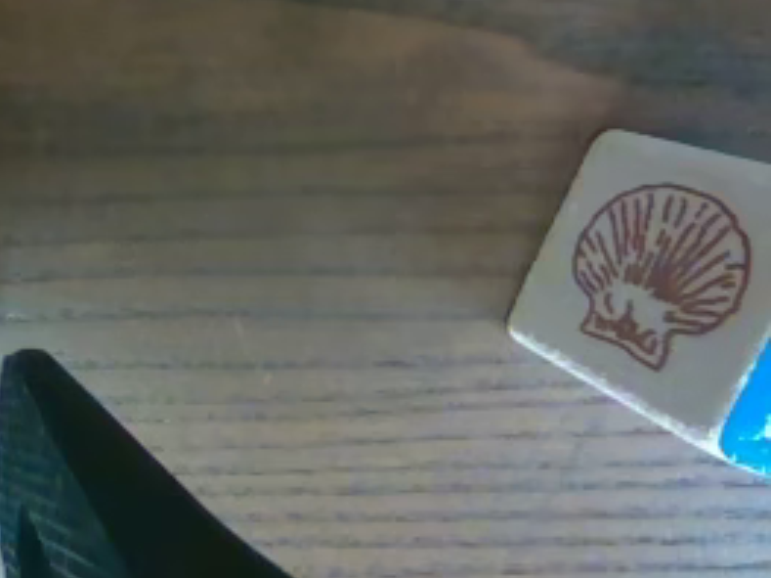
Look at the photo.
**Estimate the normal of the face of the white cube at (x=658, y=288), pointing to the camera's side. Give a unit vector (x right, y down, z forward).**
x=-0.78, y=-0.28, z=-0.56

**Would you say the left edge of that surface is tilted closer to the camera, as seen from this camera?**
no

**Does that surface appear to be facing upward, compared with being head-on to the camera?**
yes

